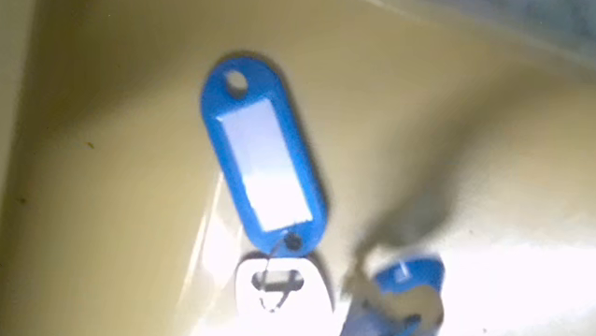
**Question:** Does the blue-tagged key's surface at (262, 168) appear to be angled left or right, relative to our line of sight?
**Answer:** Left.

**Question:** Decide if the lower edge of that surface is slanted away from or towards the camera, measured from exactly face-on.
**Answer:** Away.

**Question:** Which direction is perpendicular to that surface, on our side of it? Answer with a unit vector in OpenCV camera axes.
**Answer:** x=-0.23, y=0.34, z=-0.91

